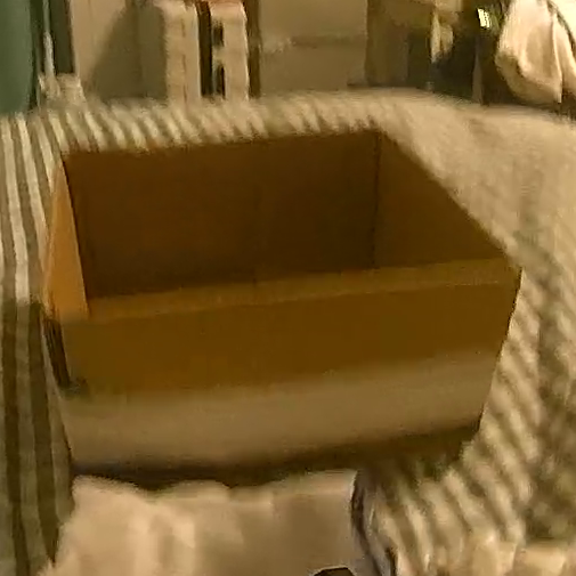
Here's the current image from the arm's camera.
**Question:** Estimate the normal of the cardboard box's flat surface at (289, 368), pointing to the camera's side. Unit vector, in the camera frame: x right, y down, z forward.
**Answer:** x=0.27, y=0.50, z=-0.83

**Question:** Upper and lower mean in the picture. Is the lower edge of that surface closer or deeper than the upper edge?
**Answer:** Deeper

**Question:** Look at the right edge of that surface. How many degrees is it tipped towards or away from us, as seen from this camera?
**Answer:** Away from us by 19°

